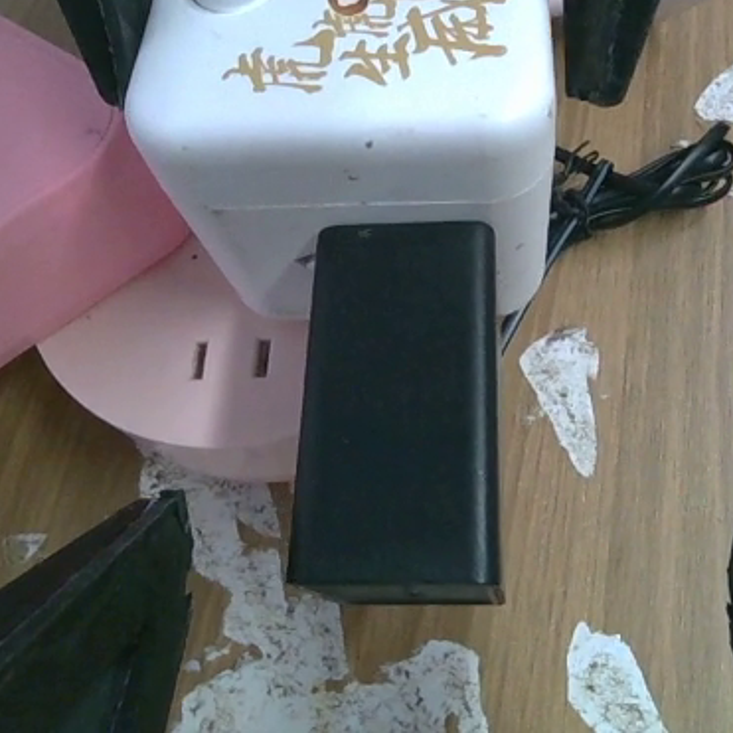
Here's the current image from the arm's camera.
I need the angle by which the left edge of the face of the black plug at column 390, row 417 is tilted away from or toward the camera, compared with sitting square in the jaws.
4° away from the camera
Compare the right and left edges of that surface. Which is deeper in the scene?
the left edge
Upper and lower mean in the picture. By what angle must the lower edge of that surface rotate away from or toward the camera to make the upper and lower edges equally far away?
turn it 15° away from the camera
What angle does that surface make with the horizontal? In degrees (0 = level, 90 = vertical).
4°
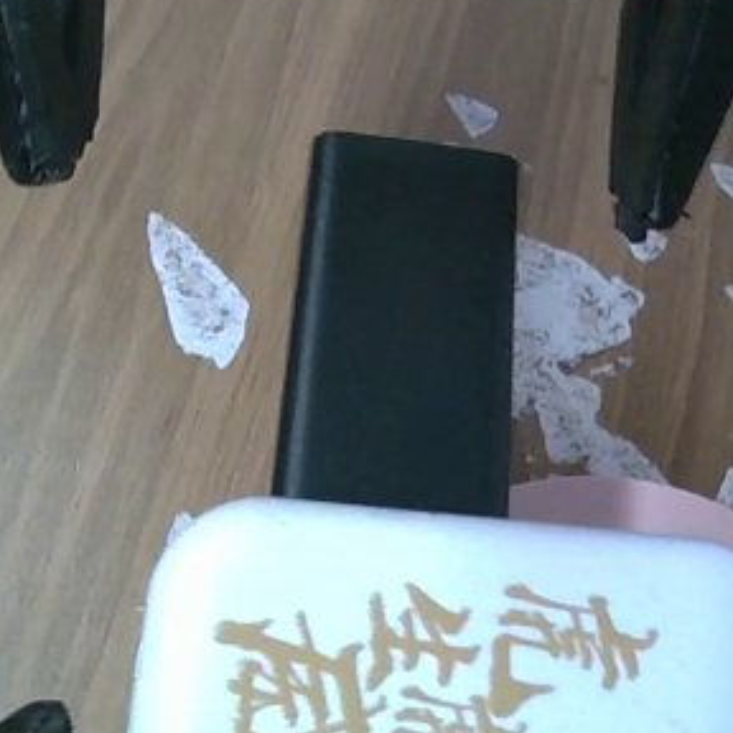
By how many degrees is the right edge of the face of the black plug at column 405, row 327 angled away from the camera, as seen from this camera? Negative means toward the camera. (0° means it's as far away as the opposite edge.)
7
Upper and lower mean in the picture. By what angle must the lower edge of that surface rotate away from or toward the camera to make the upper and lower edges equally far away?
turn it 28° away from the camera
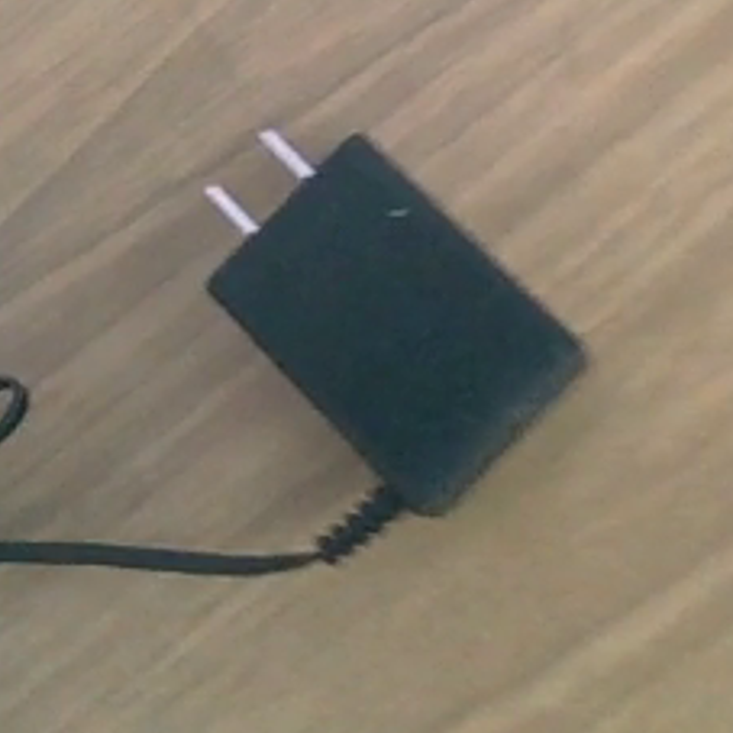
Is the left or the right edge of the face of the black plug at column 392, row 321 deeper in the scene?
the left edge
